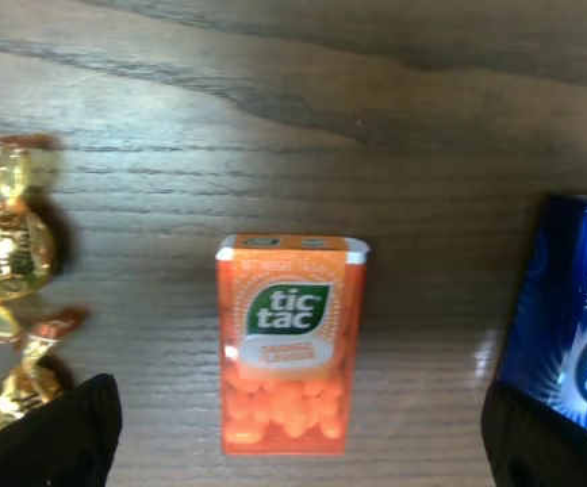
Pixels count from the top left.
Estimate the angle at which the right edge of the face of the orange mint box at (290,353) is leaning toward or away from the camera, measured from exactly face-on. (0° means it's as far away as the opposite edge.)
Away by 5 degrees.
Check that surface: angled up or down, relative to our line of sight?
Down.
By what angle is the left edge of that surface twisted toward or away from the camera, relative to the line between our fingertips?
Toward by 9 degrees.
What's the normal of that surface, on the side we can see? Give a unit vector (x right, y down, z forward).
(0.09, 0.27, -0.96)
